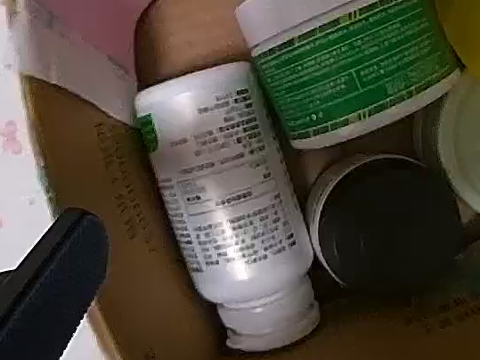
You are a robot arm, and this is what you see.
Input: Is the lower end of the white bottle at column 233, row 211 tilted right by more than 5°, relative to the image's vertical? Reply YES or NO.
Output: YES
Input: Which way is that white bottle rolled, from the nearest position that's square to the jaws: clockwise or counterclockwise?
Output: counterclockwise
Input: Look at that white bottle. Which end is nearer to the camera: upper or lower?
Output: upper
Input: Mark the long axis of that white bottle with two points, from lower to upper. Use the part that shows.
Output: column 278, row 349 and column 195, row 70
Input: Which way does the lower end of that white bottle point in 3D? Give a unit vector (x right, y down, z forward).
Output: [0.26, 0.95, 0.16]
